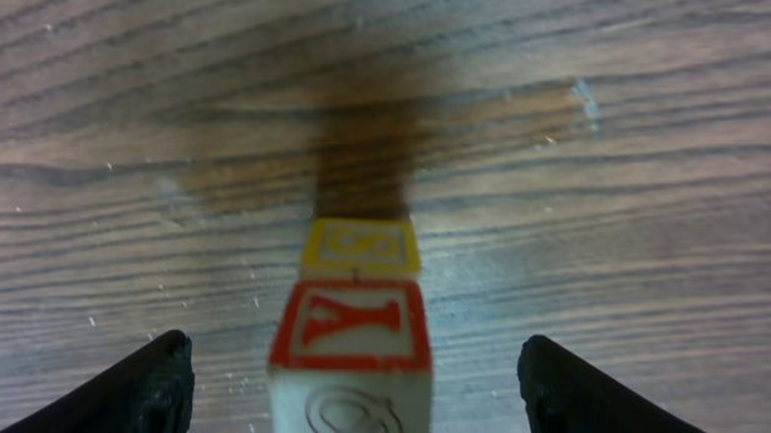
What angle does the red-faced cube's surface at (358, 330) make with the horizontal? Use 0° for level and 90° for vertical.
87 degrees.
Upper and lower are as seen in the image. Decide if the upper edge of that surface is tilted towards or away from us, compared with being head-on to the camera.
Away.
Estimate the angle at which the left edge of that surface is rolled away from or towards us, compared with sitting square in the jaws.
Towards by 1 degree.
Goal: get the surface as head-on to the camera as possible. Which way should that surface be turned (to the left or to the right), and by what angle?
Turn it left by 1 degree.
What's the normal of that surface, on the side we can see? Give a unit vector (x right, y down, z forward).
[0.04, -0.90, -0.43]
